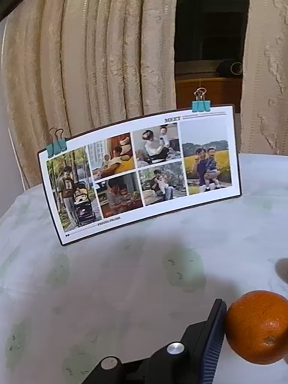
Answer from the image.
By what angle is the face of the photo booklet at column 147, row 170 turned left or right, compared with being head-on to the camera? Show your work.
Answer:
Normal (right, down, forward): [-0.02, 0.18, -0.98]
Result: 0°
